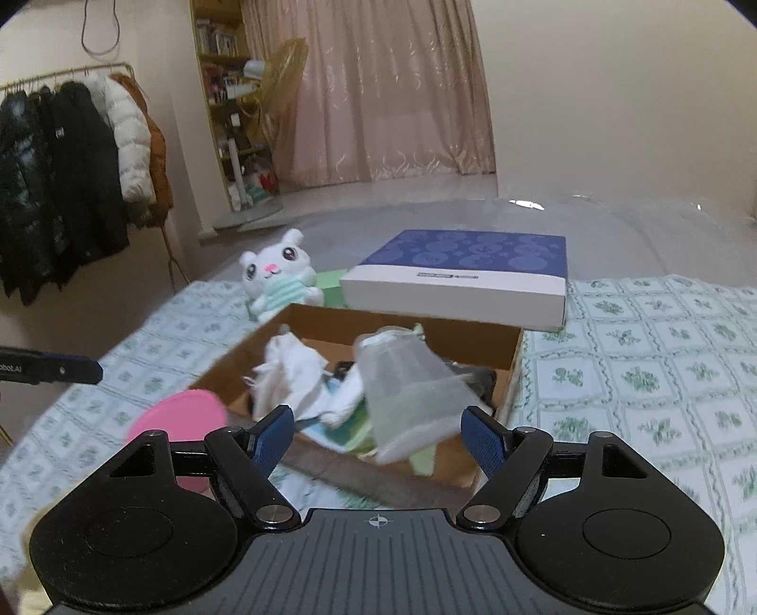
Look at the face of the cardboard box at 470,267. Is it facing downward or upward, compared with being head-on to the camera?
Upward.
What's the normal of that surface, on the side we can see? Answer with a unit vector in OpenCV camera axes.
(-0.17, -0.88, -0.45)
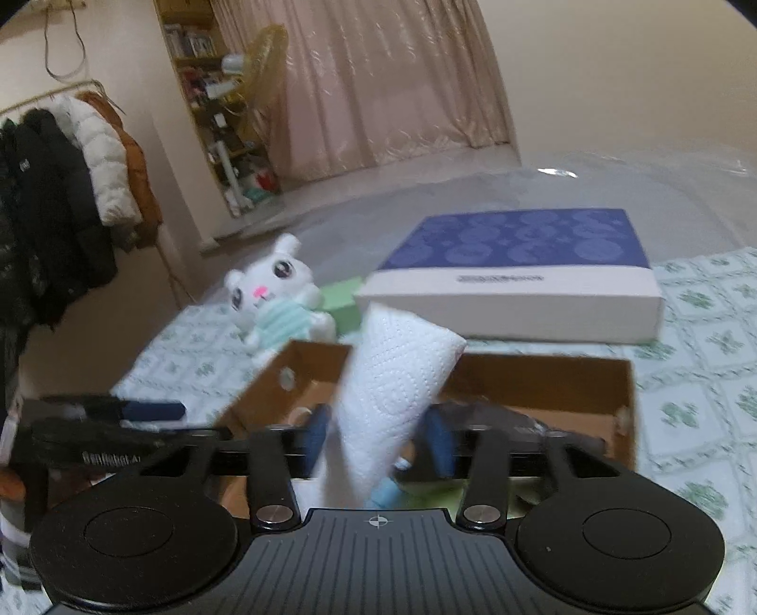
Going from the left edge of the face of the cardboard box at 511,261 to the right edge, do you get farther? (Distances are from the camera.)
No.
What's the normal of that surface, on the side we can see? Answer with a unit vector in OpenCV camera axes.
(-0.29, -0.83, -0.48)
